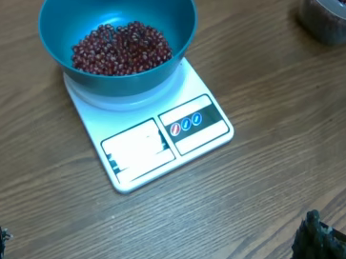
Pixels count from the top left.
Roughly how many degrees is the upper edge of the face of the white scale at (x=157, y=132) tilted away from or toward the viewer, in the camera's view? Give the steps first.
Normal (right, down, forward): x=0.11, y=-0.37, z=-0.92
Result: 21° away
